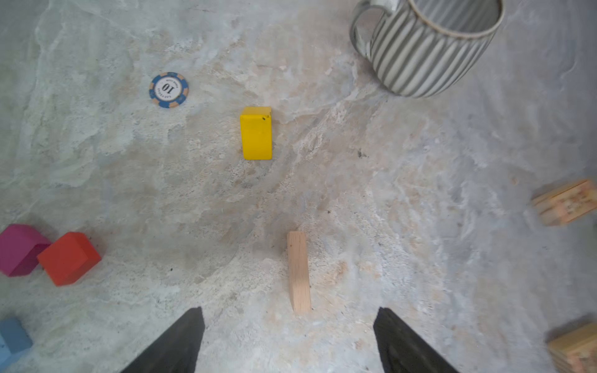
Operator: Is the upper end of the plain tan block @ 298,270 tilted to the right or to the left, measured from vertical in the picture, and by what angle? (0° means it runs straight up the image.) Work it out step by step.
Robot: Ends: upper 296,231; lower 300,313
Result: 3° left
